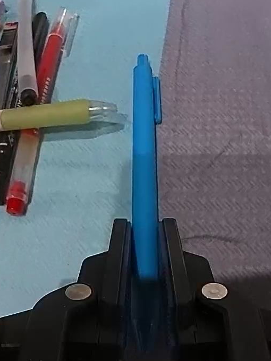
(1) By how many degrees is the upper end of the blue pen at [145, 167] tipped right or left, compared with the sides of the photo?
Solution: right by 1°
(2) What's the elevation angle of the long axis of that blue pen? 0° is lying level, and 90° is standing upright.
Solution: 2°
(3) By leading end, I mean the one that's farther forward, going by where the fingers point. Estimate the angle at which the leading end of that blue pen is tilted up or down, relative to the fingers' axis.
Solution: up by 41°
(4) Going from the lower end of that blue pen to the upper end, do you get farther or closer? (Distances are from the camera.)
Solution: farther
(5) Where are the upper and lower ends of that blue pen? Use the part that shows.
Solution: [147, 54] and [143, 280]
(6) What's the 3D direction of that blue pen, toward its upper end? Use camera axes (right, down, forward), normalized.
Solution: (0.03, -0.88, 0.46)
